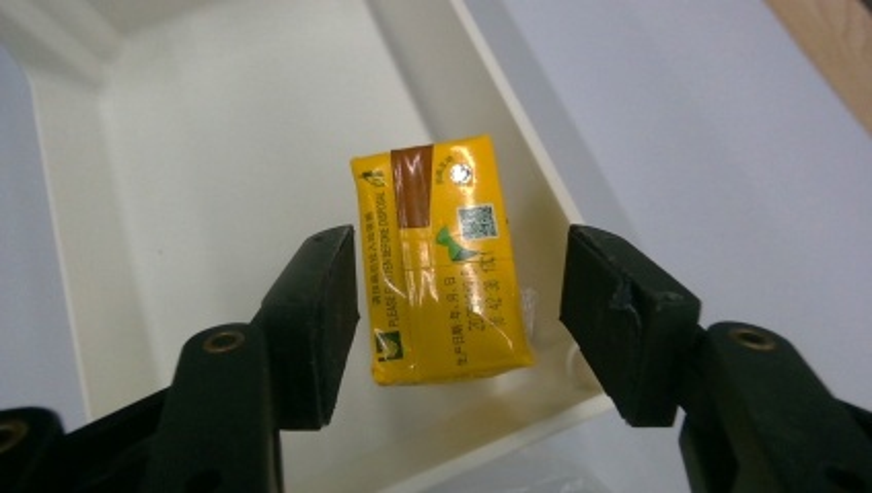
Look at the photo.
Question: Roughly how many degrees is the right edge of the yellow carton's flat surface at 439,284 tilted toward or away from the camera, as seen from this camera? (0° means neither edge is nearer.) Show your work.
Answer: Normal (right, down, forward): x=-0.19, y=-0.19, z=-0.96
Result: toward the camera by 10 degrees

